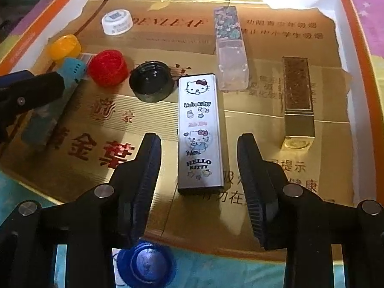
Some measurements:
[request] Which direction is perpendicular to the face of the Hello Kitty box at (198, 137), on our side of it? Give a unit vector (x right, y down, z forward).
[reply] x=-0.16, y=-0.41, z=-0.90
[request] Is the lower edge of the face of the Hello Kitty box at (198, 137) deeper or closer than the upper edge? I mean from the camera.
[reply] closer
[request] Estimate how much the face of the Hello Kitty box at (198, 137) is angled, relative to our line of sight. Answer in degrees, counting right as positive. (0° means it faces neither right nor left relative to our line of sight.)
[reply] -9
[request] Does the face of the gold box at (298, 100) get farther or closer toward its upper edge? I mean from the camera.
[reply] farther
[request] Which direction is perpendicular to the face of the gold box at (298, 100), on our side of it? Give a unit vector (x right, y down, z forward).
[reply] x=-0.14, y=-0.40, z=-0.91
